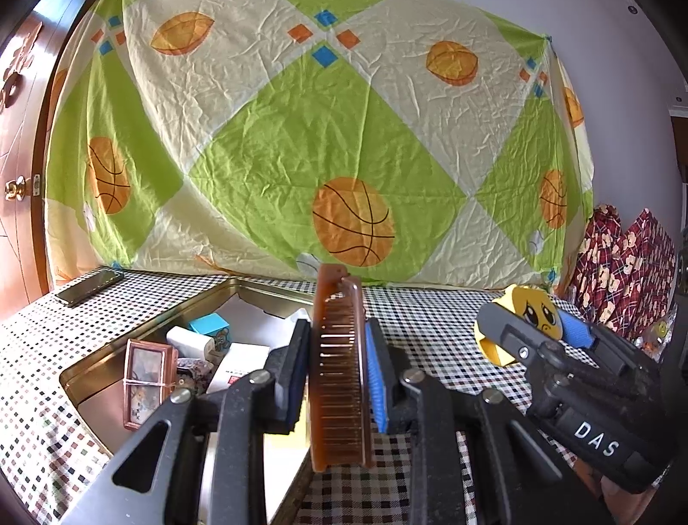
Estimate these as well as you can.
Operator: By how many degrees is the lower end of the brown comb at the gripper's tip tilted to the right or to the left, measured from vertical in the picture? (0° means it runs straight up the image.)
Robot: to the left by 1°
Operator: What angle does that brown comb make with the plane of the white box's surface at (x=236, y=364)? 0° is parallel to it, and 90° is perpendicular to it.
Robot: 40°
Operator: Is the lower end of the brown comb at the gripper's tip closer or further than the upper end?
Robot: closer
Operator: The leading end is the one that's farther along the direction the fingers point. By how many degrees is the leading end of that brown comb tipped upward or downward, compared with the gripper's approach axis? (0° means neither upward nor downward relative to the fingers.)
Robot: upward by 41°
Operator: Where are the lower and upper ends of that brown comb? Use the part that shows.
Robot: (x=336, y=472) and (x=339, y=263)
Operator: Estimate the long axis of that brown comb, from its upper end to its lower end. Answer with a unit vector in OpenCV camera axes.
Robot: x=0.00, y=0.83, z=-0.55
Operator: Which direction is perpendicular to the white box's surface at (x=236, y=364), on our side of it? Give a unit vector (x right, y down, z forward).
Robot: x=0.07, y=-0.96, z=-0.27
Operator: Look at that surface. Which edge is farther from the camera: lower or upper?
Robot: the upper edge
